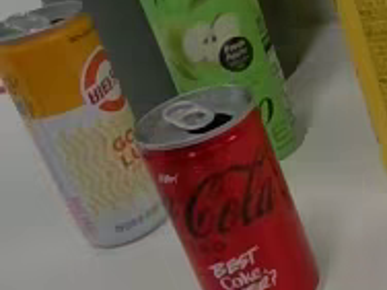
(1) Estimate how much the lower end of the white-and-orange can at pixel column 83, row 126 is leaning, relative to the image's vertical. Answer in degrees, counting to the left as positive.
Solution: -17
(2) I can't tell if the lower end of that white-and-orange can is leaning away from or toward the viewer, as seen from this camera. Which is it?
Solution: Away from the viewer.
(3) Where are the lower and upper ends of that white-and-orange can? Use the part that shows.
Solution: column 119, row 244 and column 47, row 5
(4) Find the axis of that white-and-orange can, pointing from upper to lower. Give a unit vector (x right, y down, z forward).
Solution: x=0.22, y=0.91, z=0.36
